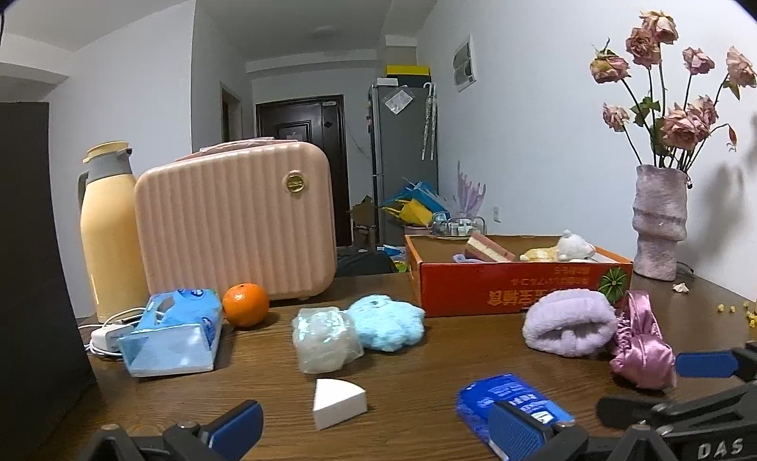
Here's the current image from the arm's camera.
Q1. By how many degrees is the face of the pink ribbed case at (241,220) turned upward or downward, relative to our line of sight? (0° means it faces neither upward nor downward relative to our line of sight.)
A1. 6 degrees downward

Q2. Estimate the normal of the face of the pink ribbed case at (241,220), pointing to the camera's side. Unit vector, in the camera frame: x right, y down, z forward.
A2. (0.16, 0.13, -0.98)

